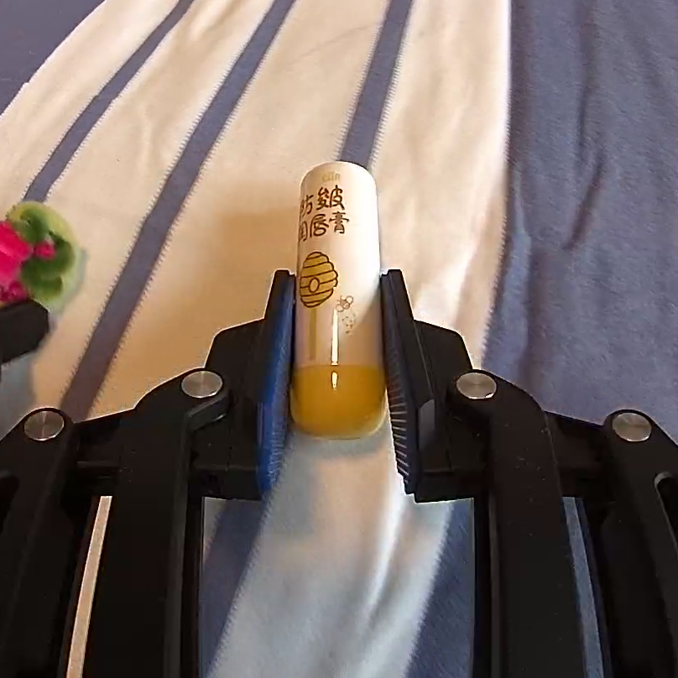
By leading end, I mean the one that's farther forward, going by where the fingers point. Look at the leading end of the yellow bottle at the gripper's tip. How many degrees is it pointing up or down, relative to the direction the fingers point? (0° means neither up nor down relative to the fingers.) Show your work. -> Ends: upper [337, 162]; lower [336, 437]
Axis, lower to upper (right, down, forward): (0.00, -0.96, 0.27)
Fingers: (-0.02, -0.56, 0.83)
Result: 40° up
